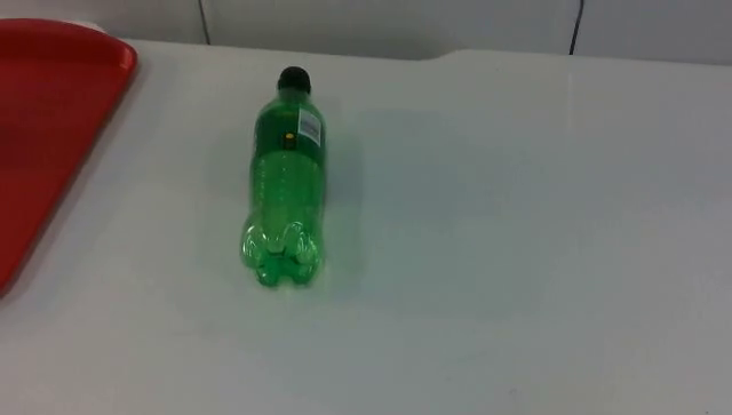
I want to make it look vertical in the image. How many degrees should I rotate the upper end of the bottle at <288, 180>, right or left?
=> Turn it 3 degrees left
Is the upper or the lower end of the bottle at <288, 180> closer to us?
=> Lower
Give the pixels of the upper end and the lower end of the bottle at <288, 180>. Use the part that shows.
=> <294, 67> and <281, 287>
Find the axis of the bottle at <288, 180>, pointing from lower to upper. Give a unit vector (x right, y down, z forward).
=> x=-0.02, y=-0.76, z=0.66
